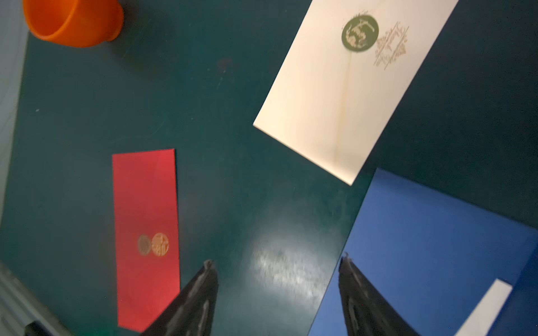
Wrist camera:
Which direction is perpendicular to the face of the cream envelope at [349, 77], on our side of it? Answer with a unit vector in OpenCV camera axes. (-0.34, 0.02, -0.94)
